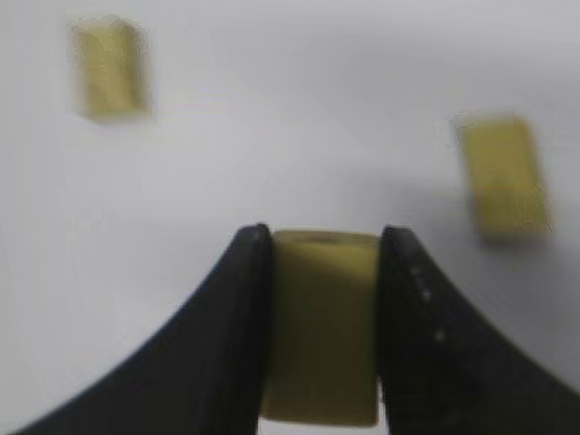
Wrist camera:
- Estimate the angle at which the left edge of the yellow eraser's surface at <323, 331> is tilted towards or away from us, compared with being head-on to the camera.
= towards us by 3 degrees
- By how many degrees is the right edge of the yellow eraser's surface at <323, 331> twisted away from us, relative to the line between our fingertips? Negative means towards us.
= 2
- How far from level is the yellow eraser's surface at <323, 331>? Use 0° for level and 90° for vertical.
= 17 degrees
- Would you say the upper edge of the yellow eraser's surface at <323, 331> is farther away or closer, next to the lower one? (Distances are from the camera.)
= closer
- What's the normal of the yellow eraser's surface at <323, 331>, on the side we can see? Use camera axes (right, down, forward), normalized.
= (0.00, 0.07, -1.00)
